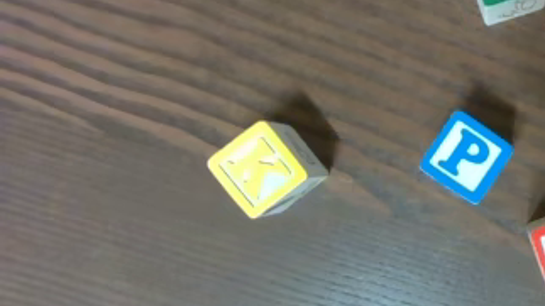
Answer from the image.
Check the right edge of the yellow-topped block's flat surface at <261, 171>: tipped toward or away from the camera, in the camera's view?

toward

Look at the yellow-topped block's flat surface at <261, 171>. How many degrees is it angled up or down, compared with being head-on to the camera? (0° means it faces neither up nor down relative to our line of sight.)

1 degree up

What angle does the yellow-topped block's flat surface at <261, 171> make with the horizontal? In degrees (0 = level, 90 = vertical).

1 degree

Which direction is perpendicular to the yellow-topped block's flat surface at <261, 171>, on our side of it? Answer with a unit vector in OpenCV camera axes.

(-0.36, -0.04, -0.93)

